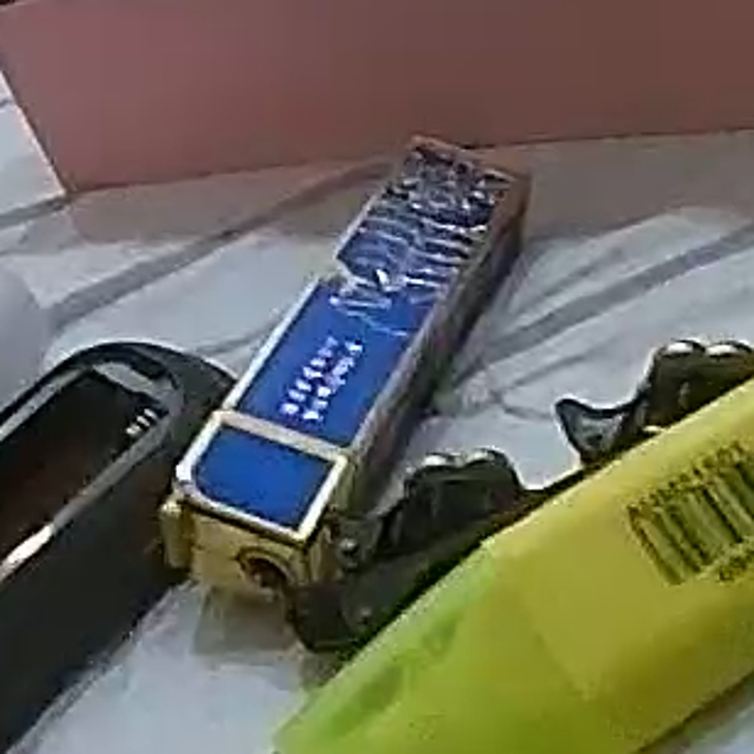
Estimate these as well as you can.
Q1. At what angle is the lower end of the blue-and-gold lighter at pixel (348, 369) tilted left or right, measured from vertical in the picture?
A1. 32° left

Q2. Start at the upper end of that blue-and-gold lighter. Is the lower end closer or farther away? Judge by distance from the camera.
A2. closer

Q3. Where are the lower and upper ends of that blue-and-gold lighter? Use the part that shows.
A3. (218, 591) and (489, 154)

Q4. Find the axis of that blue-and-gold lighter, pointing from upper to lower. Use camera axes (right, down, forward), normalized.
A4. [-0.40, 0.64, -0.65]

